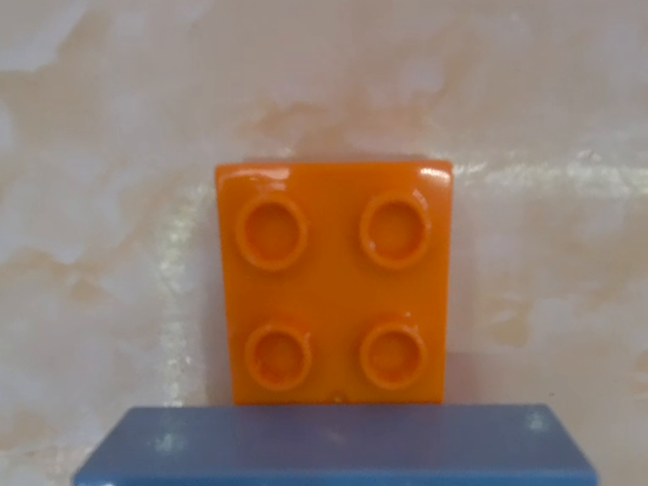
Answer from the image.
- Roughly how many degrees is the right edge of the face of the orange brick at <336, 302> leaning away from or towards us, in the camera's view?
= Away from us by 2 deg
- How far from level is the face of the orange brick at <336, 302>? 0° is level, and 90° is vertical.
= 2 deg
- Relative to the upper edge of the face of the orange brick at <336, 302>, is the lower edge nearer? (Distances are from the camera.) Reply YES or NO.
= NO
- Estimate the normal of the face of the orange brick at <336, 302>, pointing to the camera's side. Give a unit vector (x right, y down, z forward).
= (0.01, 0.11, -0.99)
